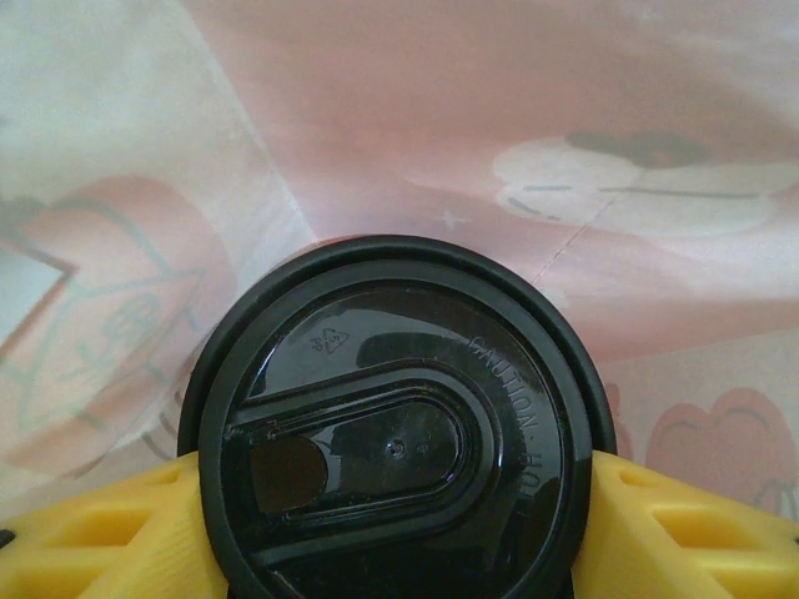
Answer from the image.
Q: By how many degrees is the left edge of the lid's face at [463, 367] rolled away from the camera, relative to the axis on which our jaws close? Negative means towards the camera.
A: -3
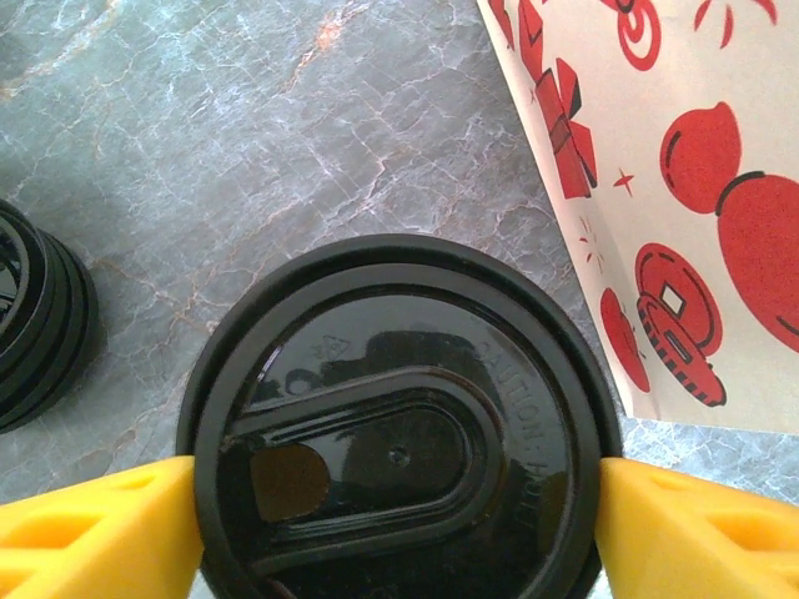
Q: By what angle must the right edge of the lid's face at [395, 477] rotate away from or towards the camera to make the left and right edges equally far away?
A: Turn it towards the camera by 1°.
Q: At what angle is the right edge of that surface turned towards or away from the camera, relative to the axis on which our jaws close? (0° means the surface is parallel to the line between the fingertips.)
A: Away by 2°.
